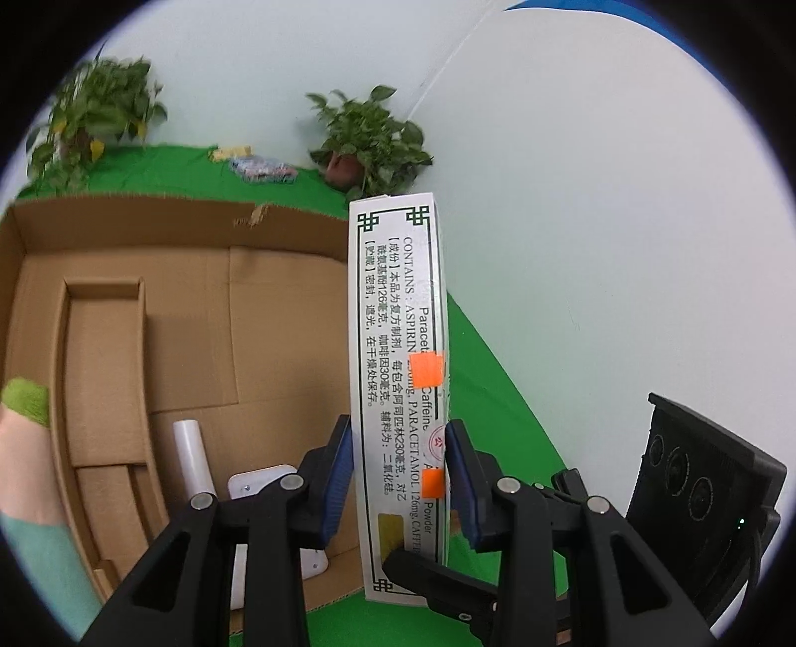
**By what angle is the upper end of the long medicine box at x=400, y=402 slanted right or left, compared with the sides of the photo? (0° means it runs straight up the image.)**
2° left

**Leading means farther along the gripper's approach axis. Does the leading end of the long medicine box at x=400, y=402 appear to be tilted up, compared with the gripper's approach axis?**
Yes

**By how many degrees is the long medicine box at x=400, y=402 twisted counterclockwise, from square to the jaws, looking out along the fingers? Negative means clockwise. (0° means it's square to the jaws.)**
2

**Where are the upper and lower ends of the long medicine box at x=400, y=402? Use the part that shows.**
x=393, y=193 and x=408, y=607

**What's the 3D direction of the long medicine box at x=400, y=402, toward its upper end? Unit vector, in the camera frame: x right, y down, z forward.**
x=-0.04, y=-1.00, z=0.08

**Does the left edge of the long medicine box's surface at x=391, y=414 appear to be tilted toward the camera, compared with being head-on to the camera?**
No

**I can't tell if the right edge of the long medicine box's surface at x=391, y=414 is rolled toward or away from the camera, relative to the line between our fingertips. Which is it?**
Toward the camera

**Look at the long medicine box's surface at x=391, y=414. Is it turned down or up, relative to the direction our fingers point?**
Up

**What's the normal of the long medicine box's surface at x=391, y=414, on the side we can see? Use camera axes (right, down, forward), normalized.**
x=-0.31, y=-0.07, z=-0.95

